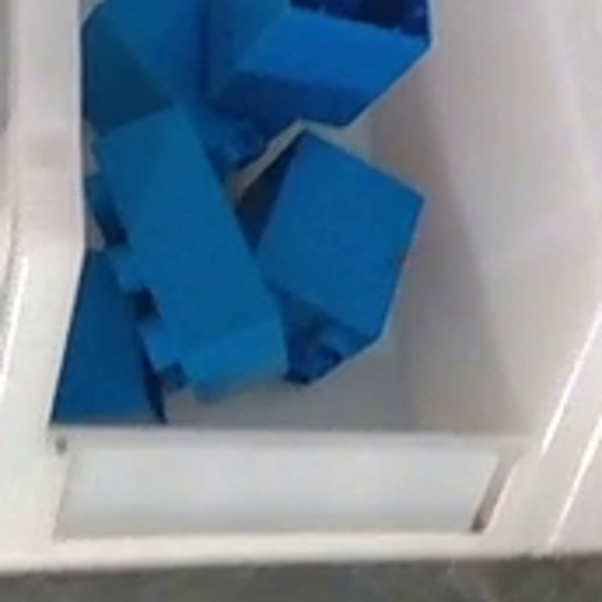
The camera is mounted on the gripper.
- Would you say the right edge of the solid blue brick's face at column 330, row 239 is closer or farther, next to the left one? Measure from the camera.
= Farther.
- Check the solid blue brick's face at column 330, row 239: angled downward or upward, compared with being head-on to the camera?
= Upward.
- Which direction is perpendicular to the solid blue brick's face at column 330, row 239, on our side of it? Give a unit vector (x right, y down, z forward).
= (0.41, -0.33, -0.85)
